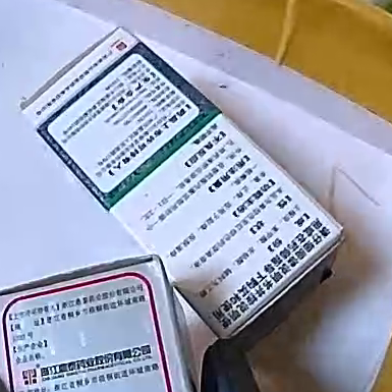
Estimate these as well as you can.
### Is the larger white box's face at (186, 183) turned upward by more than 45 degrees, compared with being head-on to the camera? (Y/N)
N

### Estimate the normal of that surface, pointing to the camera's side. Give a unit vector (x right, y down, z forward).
[-0.14, -0.35, -0.93]

